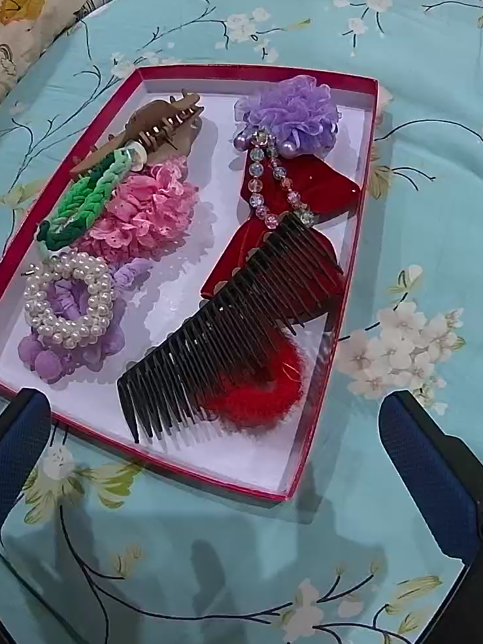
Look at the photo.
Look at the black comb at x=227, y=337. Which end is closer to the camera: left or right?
Right.
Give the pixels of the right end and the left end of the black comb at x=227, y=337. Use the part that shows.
x=328, y=243 and x=122, y=427
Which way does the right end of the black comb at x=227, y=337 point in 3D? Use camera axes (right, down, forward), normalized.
(0.73, -0.66, -0.18)
